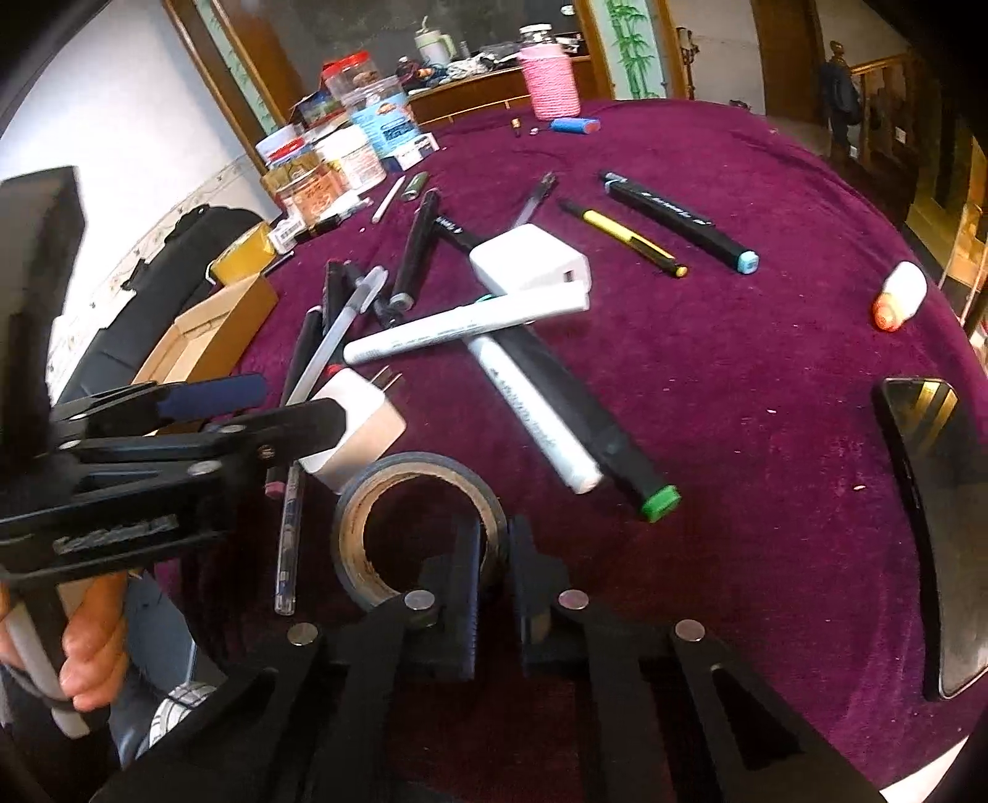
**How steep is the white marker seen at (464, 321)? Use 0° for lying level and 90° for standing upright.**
9°.

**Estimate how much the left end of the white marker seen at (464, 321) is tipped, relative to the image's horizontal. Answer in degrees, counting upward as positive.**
-15

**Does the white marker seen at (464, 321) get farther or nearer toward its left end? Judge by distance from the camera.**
Farther.

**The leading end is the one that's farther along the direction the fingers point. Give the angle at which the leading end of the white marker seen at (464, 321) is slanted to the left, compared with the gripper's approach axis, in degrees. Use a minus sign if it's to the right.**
65

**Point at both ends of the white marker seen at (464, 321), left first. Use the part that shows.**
(343, 357) and (587, 292)

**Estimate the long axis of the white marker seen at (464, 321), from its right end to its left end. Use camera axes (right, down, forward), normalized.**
x=-0.89, y=0.13, z=0.43

